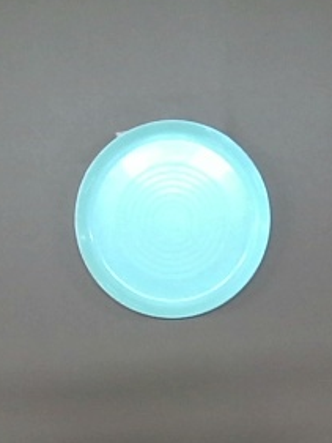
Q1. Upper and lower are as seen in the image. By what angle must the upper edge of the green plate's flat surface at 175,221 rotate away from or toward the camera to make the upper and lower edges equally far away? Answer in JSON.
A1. {"turn": "toward", "degrees": 2}

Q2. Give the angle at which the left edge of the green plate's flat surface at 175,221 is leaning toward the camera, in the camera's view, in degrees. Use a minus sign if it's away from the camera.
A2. 0

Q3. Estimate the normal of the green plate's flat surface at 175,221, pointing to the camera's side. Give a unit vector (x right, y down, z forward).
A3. (-0.01, -0.04, -1.00)

